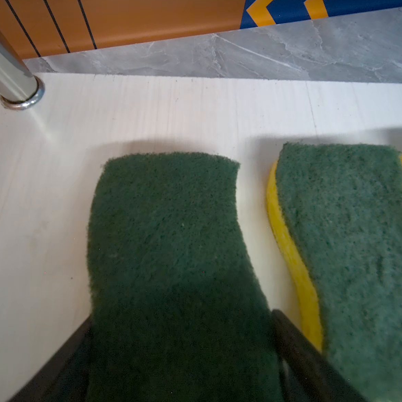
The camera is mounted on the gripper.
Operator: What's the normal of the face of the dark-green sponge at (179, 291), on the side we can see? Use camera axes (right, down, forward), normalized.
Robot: x=0.10, y=-0.41, z=-0.91
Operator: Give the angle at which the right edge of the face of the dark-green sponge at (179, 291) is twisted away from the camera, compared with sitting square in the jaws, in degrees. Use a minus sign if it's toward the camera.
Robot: 2
